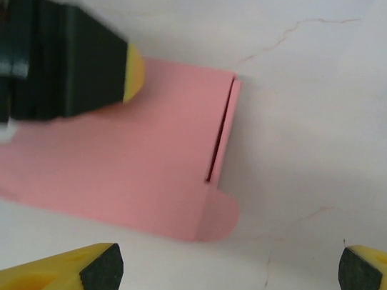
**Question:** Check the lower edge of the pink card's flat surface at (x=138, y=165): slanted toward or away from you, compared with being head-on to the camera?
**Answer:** Toward me.

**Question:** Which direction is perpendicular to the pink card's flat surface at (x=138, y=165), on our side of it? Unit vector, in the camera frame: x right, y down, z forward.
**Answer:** x=-0.04, y=-0.48, z=-0.88

